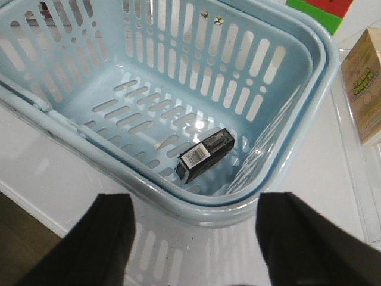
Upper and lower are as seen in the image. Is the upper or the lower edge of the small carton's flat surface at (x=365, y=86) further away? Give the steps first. Normal (right, down, forward): [-1.00, -0.07, -0.03]
Result: upper
